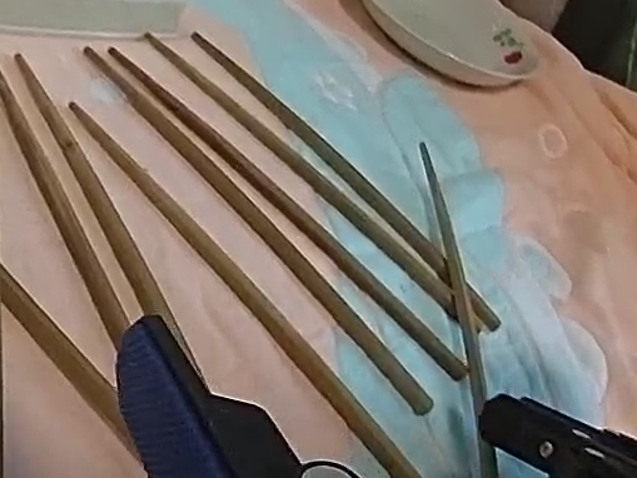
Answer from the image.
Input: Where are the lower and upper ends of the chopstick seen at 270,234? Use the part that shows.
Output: 428,413 and 100,62
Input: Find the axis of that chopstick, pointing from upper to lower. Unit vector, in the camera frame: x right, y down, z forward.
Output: [0.69, 0.69, -0.21]
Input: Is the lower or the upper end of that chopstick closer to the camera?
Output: lower
